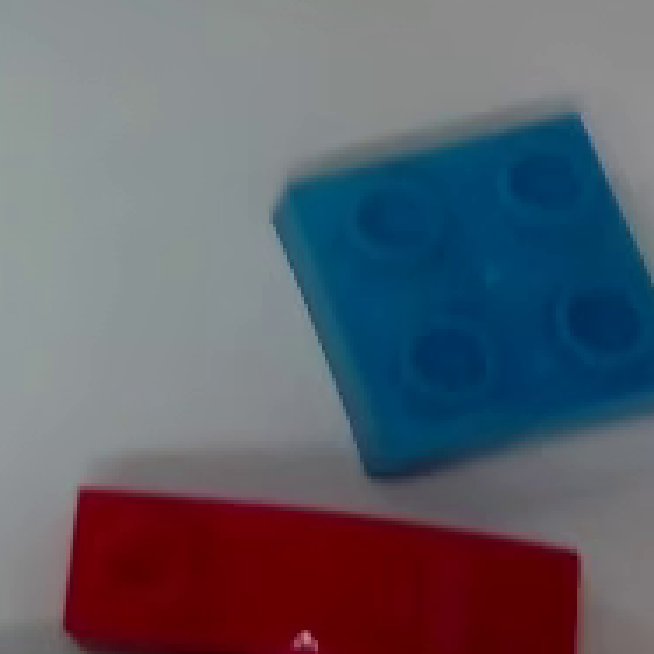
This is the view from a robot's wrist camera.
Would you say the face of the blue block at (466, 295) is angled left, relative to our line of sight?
No
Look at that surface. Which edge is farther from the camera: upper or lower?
Upper
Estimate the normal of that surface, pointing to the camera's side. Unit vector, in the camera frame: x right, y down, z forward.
[0.17, -0.31, -0.94]
